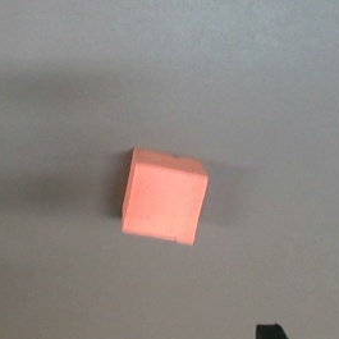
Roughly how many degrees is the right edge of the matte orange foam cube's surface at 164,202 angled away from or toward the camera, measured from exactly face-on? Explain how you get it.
Normal (right, down, forward): [0.06, 0.22, -0.97]
Result: 3° away
